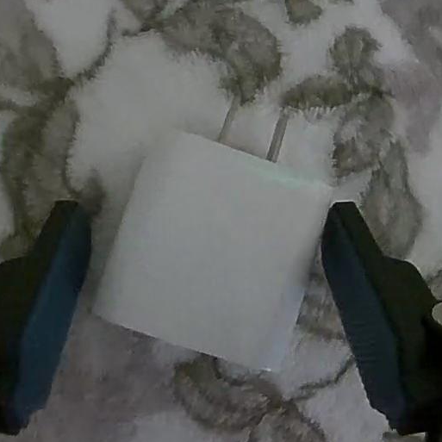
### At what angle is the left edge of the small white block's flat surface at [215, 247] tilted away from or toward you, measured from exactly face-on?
Toward me by 8 degrees.

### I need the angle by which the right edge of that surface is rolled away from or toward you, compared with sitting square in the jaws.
Away from me by 6 degrees.

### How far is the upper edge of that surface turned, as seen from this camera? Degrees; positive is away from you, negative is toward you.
5

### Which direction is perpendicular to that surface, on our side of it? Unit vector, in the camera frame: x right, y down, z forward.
(0.15, -0.14, -0.98)

